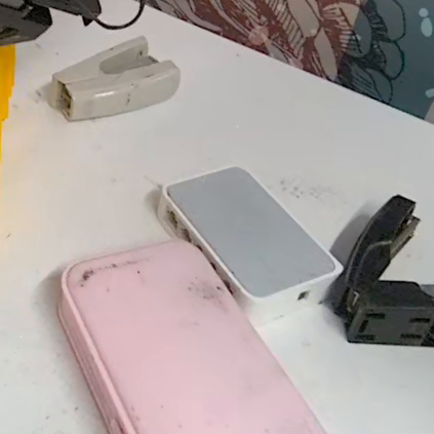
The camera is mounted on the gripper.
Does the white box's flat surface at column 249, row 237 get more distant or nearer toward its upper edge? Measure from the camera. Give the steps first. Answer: Normal (right, down, forward): x=0.19, y=-0.73, z=-0.66
Result: More distant.
